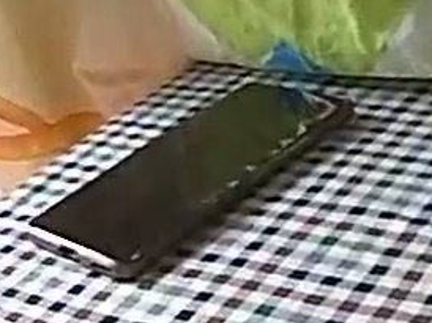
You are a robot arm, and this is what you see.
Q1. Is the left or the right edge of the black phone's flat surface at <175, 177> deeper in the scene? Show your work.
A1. Normal (right, down, forward): x=-0.20, y=-0.88, z=-0.44
Result: The left edge

